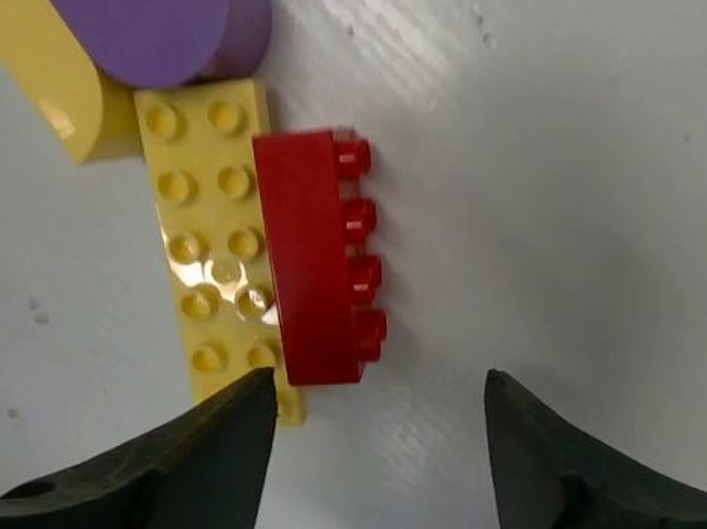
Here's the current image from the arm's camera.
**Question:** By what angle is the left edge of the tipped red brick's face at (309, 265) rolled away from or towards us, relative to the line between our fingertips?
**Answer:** away by 4 degrees

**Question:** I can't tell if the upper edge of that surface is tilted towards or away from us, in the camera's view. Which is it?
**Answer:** towards

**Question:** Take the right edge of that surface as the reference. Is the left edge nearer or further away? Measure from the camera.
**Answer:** further away

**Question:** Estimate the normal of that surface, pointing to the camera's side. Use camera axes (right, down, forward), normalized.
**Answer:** (-0.16, 0.24, -0.96)

